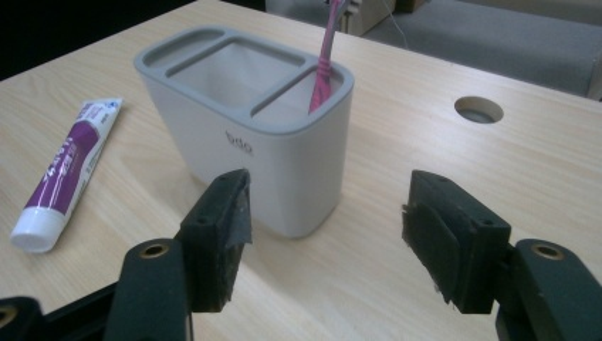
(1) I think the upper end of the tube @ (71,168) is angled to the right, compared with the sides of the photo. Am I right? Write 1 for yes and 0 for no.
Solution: 1
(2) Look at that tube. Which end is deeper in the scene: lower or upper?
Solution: the upper end
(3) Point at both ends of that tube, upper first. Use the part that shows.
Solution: (110,94) and (27,252)
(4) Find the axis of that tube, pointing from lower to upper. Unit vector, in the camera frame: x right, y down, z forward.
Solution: [-0.15, -0.70, 0.70]
